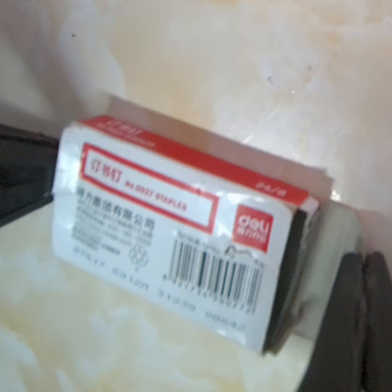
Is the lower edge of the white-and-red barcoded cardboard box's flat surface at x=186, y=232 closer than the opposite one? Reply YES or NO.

NO

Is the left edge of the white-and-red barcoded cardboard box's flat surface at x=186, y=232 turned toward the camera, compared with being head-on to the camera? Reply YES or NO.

NO

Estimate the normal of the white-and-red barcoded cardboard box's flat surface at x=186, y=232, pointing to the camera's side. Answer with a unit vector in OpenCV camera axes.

x=-0.54, y=0.33, z=-0.77

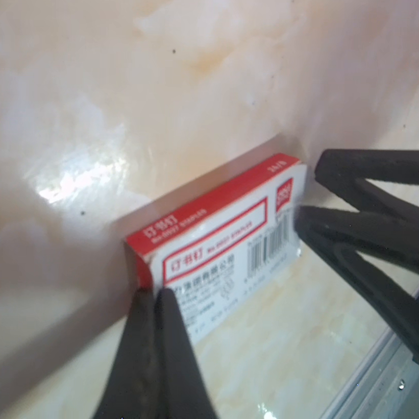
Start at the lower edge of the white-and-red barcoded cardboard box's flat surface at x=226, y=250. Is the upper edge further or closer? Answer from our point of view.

Closer

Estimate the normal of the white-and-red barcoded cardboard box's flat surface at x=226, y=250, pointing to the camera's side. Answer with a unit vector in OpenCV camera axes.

x=0.68, y=0.38, z=-0.63

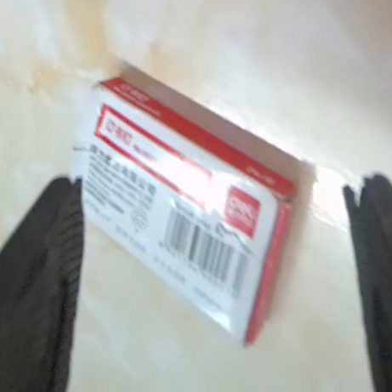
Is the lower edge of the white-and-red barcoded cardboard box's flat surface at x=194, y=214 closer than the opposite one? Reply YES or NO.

NO

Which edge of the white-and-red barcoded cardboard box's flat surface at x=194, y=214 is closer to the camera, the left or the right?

Right

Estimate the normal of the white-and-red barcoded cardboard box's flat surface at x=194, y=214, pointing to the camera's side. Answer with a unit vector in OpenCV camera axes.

x=-0.54, y=0.34, z=-0.77

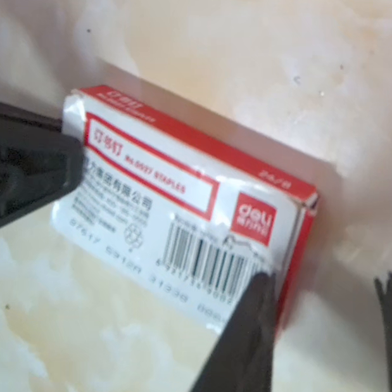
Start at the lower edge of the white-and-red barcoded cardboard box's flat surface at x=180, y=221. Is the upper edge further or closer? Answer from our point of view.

Closer

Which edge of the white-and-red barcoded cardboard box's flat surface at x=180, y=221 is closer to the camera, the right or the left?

Right

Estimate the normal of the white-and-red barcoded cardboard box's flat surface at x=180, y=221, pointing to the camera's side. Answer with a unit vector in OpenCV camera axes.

x=-0.58, y=0.30, z=-0.76

